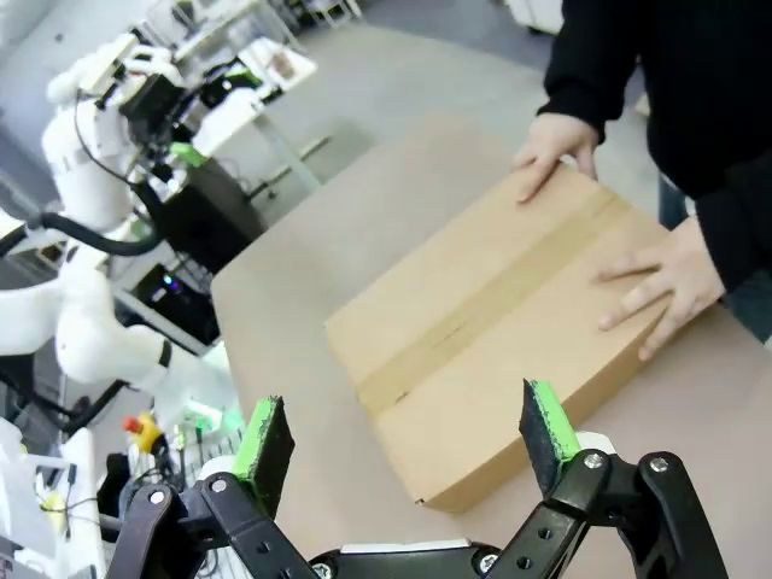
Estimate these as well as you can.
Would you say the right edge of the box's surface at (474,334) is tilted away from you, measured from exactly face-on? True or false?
false
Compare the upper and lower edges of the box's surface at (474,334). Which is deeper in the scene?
upper
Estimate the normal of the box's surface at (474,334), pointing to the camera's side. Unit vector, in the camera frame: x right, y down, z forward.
x=-0.45, y=-0.52, z=-0.73
